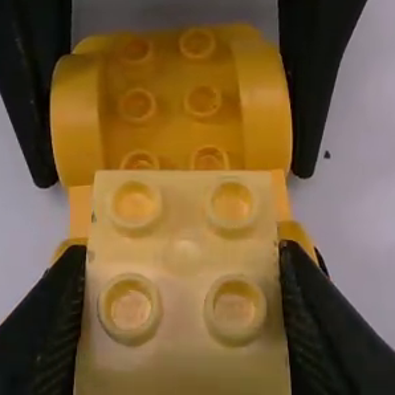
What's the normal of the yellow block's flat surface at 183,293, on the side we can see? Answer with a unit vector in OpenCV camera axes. (0.01, -0.28, -0.96)
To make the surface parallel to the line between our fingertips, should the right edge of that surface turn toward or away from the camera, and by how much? turn it away from the camera by 1°
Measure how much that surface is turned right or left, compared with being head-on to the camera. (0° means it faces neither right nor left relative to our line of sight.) left by 1°
